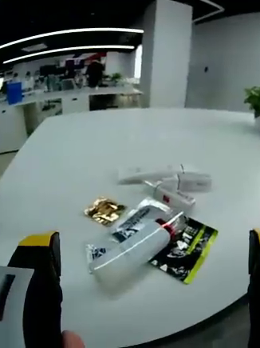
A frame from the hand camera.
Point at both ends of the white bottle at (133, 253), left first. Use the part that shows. (96, 279) and (169, 223)
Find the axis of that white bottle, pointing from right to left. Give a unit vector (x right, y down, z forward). [-0.78, 0.46, -0.42]
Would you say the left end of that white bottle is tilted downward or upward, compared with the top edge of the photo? Downward.
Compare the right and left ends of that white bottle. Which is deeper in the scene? The right end.
